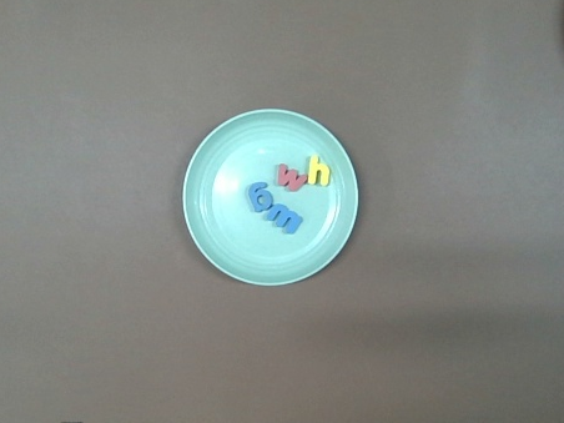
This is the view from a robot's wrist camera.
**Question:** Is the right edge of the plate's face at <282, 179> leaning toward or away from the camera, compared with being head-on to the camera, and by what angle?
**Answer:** 1 degree away from the camera

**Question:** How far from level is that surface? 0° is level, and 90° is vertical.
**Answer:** 1 degree

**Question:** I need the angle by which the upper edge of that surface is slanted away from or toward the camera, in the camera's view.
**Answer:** 3 degrees away from the camera

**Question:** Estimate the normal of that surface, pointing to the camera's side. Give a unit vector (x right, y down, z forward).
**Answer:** [0.02, 0.01, -1.00]

